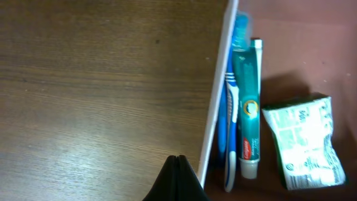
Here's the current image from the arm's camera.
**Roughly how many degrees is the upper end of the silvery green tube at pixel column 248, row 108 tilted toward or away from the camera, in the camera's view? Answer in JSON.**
{"direction": "toward", "degrees": 8}

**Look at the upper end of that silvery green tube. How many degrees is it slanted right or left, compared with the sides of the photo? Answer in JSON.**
{"direction": "left", "degrees": 1}

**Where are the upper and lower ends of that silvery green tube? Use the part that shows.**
column 247, row 40 and column 249, row 178

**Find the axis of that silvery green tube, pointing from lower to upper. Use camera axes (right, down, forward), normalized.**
(-0.04, -1.00, -0.07)

